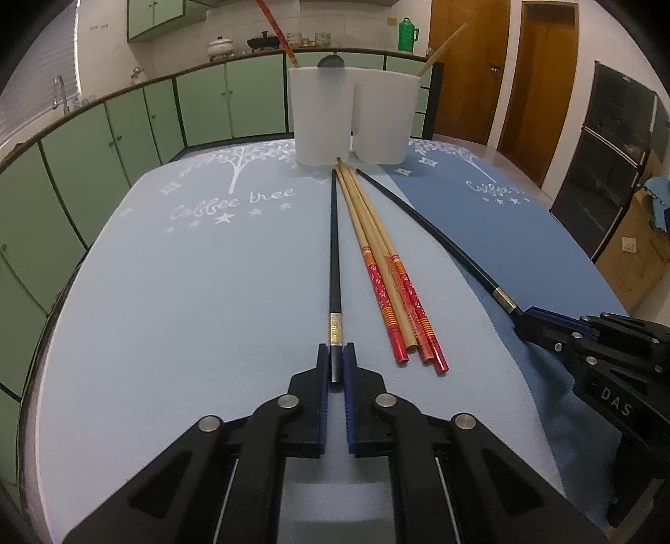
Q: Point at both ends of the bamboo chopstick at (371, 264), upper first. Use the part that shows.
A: (335, 166) and (402, 363)
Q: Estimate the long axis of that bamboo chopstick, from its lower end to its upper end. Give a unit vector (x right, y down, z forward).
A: [-0.15, -0.73, 0.67]
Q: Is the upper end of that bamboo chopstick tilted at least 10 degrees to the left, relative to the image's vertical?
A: Yes.
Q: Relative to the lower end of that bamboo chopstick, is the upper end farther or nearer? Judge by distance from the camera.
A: Farther.
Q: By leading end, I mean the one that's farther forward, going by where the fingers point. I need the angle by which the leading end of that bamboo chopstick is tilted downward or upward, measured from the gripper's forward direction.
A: 35 degrees up.
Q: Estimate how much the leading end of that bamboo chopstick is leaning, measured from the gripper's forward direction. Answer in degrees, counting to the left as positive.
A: 10
